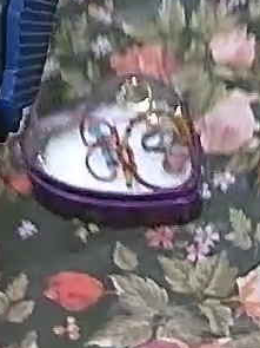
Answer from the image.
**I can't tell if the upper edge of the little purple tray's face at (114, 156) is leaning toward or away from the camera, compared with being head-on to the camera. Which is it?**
away

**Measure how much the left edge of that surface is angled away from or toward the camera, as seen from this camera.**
away by 10 degrees

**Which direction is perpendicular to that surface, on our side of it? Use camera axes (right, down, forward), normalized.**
[-0.12, -0.65, -0.75]

